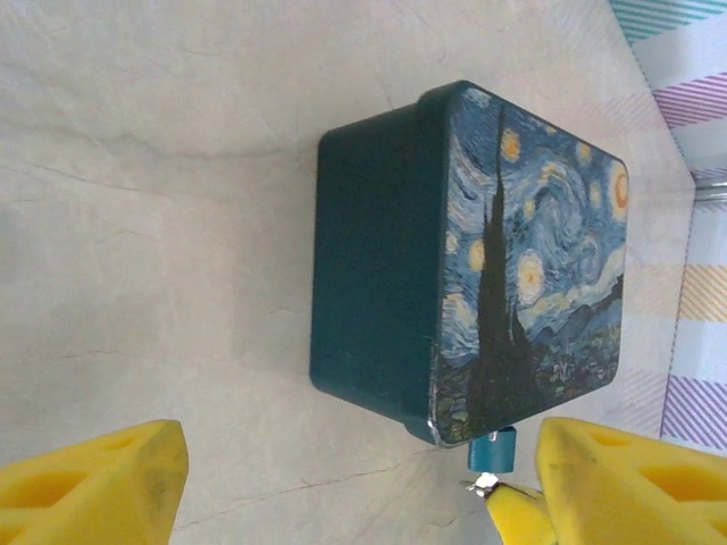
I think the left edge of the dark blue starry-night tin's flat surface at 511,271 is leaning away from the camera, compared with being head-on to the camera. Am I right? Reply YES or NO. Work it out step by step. Normal (right, down, forward): [0.67, 0.04, -0.74]
Result: NO
